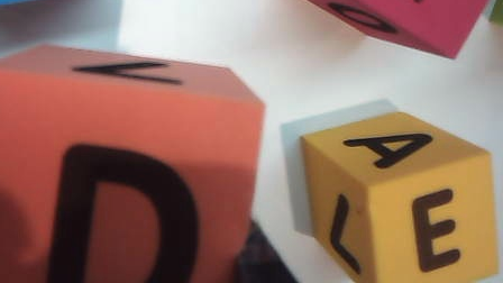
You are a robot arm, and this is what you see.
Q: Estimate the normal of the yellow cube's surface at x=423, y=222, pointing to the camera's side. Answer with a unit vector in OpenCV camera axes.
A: x=0.37, y=0.36, z=-0.86
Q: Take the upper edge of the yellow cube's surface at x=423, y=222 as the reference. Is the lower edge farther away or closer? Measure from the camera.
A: farther away
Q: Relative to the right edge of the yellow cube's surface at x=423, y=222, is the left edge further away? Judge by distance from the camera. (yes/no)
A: no
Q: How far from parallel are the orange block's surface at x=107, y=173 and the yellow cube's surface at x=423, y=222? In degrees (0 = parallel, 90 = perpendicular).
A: 11 degrees
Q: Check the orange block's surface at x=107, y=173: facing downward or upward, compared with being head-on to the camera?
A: down
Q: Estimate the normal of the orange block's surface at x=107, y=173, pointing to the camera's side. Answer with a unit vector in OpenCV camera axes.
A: x=0.21, y=0.28, z=-0.94
